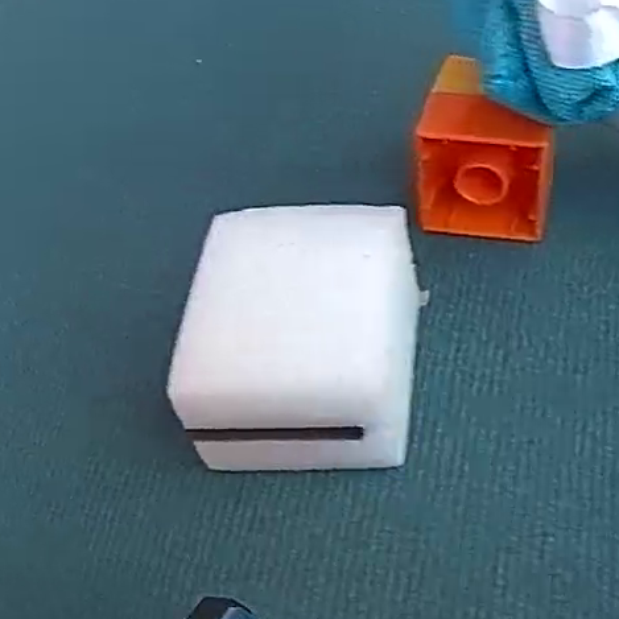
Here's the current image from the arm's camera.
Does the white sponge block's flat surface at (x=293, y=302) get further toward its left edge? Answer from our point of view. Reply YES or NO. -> YES
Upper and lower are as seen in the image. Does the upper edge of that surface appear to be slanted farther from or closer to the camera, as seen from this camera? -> farther from the camera
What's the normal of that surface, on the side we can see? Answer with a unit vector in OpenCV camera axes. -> x=-0.15, y=-0.64, z=-0.75
